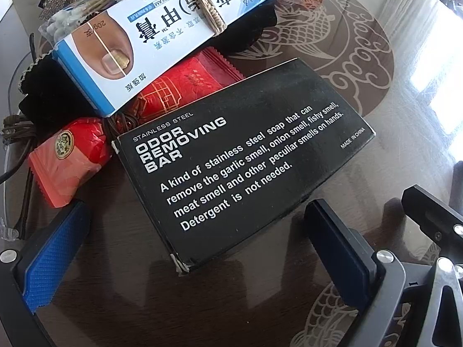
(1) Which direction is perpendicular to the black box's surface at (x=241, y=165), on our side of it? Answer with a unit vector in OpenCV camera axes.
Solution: x=0.12, y=-0.41, z=-0.90
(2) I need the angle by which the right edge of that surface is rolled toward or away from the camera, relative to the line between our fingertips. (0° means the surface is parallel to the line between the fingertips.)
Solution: toward the camera by 1 degree
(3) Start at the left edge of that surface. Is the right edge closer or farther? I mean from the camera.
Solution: farther
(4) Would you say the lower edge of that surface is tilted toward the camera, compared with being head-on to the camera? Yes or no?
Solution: yes
